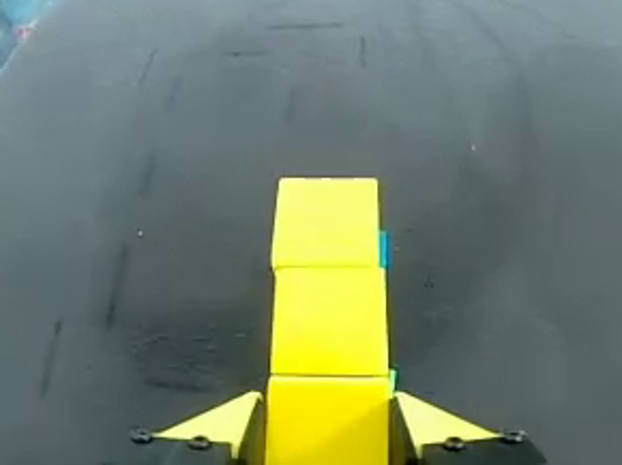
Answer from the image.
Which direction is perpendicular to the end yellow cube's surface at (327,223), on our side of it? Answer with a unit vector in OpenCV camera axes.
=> x=-0.08, y=-0.57, z=-0.82
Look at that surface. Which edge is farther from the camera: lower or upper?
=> upper
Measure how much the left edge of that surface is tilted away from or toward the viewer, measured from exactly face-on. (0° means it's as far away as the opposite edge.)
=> away by 4°
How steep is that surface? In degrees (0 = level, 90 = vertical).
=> 5°
